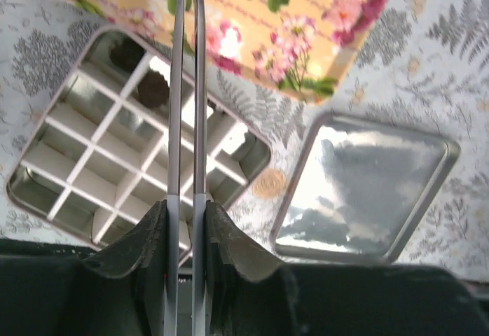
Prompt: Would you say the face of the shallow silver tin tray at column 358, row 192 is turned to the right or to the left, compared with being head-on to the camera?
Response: right

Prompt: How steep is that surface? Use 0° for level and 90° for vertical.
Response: 1°

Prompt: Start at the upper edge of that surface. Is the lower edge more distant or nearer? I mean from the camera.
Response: more distant

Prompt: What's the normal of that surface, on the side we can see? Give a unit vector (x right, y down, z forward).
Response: [0.24, 0.40, -0.88]

